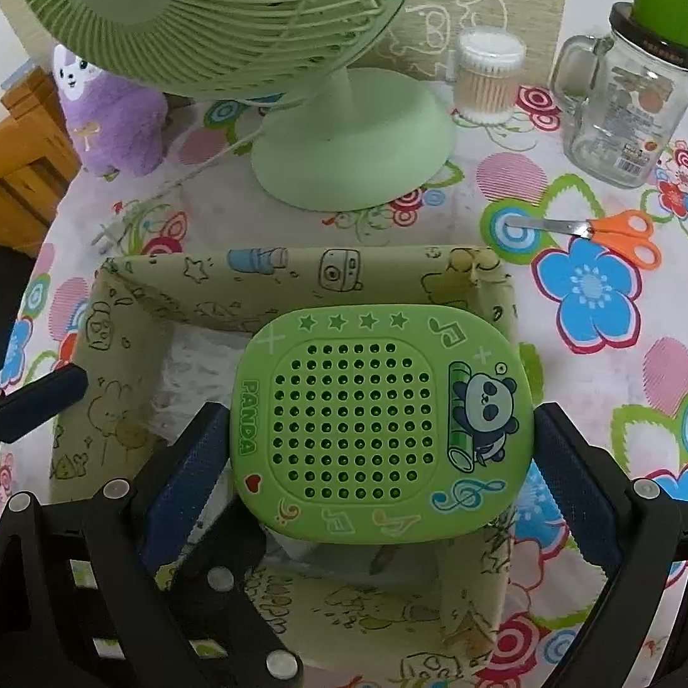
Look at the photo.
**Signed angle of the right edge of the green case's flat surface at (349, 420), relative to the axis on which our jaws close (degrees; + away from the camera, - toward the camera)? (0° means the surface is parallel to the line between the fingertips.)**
-1

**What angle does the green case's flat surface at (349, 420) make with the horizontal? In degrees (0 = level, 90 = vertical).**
4 degrees

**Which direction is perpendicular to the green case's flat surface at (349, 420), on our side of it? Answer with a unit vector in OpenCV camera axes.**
(-0.11, -0.29, -0.95)

